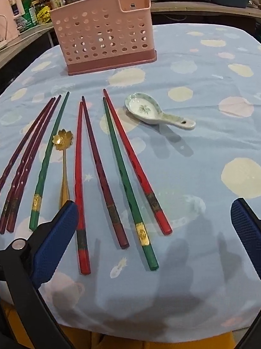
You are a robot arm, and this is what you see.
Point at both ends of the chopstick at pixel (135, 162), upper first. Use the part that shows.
(103, 89) and (168, 234)
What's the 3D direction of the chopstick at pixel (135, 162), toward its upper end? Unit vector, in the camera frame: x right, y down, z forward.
(-0.31, -0.75, 0.58)
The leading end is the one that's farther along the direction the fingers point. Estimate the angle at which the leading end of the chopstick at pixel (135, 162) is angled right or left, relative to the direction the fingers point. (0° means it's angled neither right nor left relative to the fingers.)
26° left
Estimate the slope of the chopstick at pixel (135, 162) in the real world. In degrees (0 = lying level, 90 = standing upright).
0°
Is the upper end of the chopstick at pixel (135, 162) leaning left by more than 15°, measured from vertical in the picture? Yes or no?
yes
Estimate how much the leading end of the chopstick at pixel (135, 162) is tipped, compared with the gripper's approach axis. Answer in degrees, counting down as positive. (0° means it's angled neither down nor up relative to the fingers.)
-32
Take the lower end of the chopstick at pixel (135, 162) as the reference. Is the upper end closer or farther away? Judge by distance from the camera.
farther away
